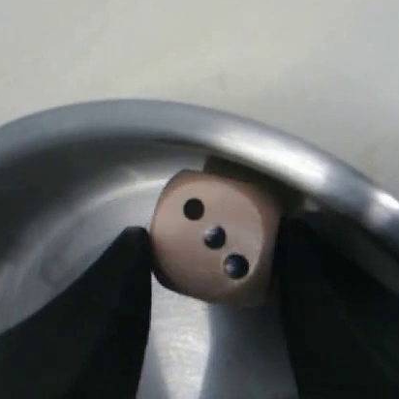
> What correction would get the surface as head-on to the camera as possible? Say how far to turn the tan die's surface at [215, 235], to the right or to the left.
turn it 12 degrees right
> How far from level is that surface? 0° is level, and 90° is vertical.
5 degrees
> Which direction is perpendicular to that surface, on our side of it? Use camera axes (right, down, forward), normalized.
[-0.25, 0.06, -0.97]
